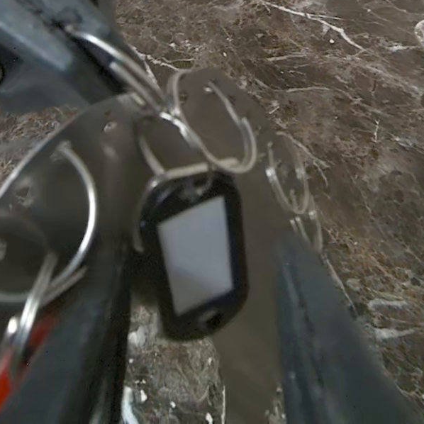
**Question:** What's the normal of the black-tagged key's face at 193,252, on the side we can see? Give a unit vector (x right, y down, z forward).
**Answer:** x=0.43, y=0.57, z=-0.71

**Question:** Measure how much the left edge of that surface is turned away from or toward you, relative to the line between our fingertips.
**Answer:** 23 degrees toward me.

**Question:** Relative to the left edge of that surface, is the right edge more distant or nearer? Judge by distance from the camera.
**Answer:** More distant.

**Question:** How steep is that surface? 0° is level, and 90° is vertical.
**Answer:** 81 degrees.

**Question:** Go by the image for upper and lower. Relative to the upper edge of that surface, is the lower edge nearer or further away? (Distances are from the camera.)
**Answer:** Further away.

